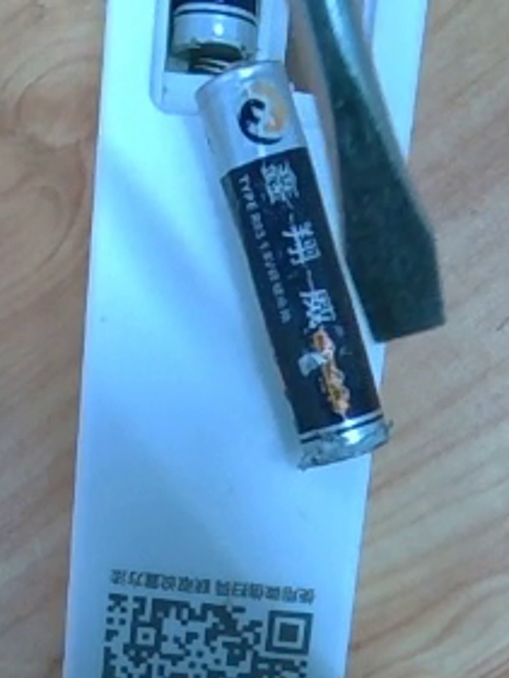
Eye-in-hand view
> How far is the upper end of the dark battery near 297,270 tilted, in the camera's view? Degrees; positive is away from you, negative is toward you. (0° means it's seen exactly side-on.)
7
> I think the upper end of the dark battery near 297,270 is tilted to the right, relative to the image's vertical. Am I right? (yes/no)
No
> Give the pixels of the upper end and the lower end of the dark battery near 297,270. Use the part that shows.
238,66 and 351,457
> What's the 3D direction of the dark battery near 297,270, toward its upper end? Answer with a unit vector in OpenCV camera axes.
x=-0.29, y=-0.95, z=0.08
